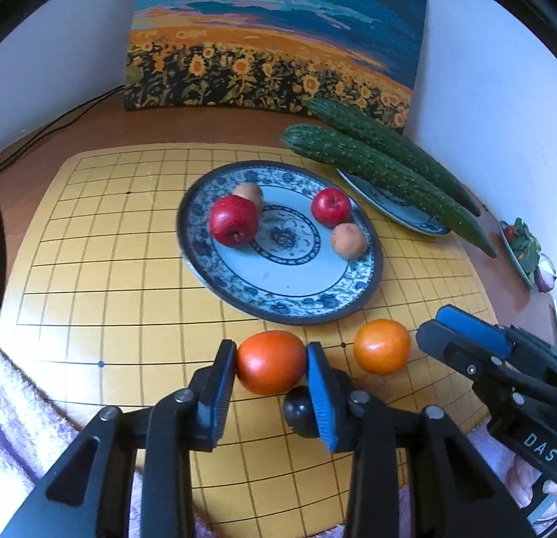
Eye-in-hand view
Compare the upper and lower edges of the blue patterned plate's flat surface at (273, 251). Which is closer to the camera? The lower edge.
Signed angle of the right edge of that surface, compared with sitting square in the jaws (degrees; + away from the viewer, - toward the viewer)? 14
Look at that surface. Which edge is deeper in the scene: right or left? The right edge.
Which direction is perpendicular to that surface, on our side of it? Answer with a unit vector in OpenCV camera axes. (0.28, -0.54, -0.79)
